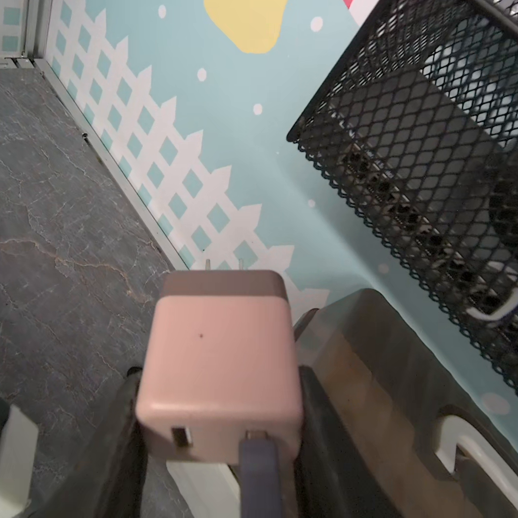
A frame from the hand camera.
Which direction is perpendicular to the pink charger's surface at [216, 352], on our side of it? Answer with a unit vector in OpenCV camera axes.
x=0.02, y=-0.69, z=-0.72
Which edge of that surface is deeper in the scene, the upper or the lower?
The upper edge
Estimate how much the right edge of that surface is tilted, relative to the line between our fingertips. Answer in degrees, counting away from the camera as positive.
-4
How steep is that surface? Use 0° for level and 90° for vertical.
33 deg
